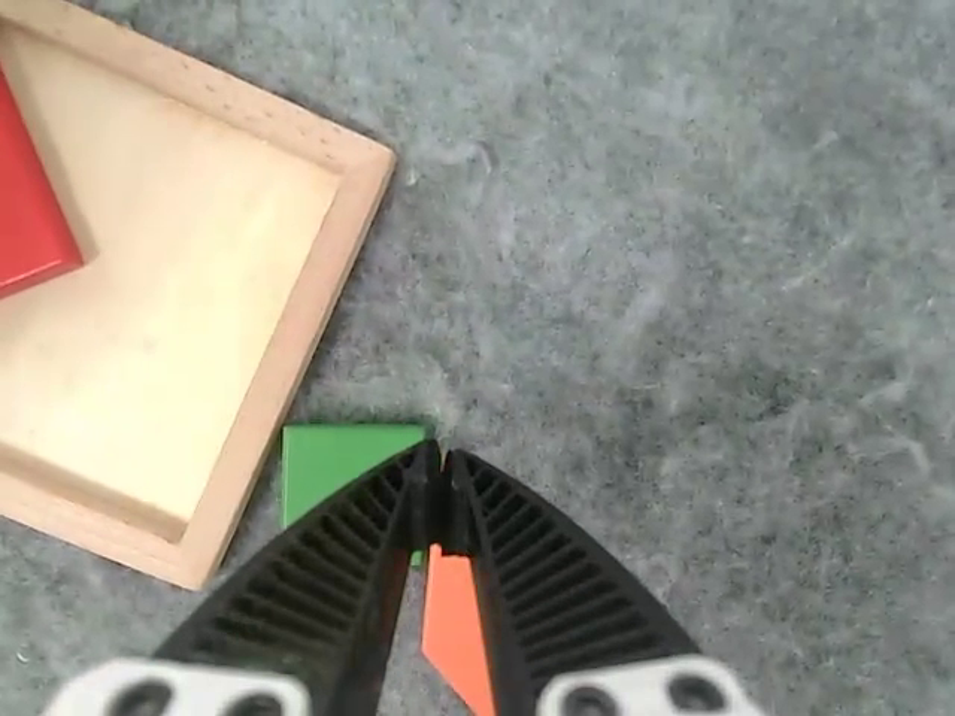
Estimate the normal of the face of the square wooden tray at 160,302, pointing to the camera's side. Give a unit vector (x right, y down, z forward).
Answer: [0.02, 0.02, -1.00]
